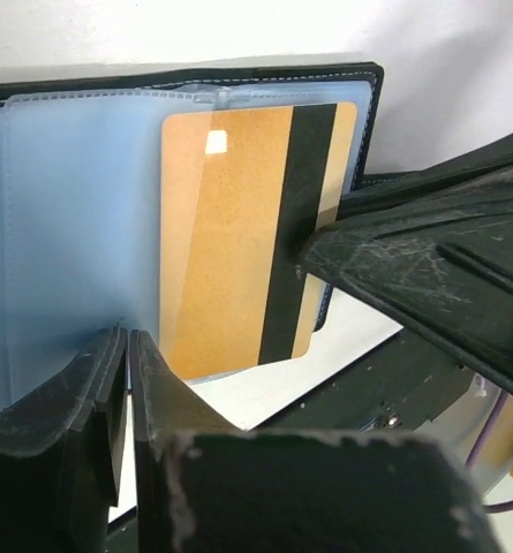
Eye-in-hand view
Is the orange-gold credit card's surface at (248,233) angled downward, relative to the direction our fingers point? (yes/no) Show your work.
Normal (right, down, forward): x=0.46, y=0.45, z=-0.76
Fingers: x=-0.13, y=-0.77, z=0.63
Result: No.

